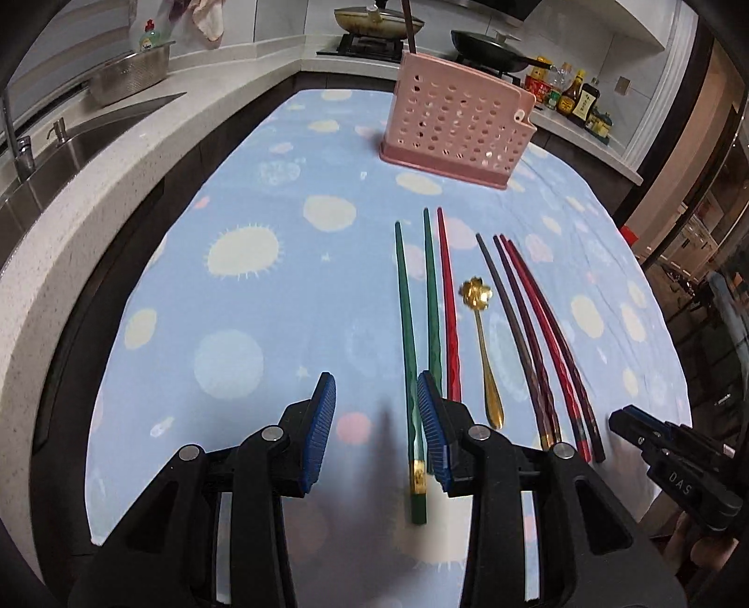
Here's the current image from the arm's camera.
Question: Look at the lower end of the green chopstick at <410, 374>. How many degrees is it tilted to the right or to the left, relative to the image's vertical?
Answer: 4° to the right.

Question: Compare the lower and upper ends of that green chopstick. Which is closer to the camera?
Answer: The lower end.

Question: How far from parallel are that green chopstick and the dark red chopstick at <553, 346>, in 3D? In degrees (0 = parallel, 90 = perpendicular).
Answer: 6°.

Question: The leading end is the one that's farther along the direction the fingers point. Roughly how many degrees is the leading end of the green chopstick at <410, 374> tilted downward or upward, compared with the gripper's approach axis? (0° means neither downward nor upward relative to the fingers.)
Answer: 40° upward.

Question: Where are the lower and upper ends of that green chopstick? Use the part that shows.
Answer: <419, 524> and <396, 222>

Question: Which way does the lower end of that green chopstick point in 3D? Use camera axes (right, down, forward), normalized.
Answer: x=0.02, y=0.83, z=-0.56

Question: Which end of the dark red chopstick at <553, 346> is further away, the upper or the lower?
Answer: The upper end.

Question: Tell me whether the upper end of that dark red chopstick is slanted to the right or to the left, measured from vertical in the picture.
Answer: To the left.

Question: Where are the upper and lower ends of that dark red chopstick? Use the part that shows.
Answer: <502, 234> and <585, 463>

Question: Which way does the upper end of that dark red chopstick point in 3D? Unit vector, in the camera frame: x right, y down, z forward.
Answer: x=-0.11, y=-0.83, z=0.54

